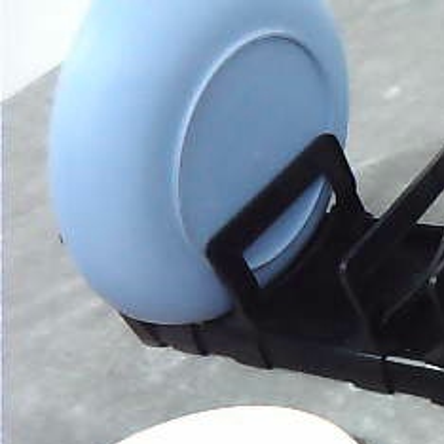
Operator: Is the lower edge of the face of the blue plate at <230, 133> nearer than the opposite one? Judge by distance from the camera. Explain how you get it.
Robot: Normal (right, down, forward): [0.73, 0.31, -0.61]
Result: No.
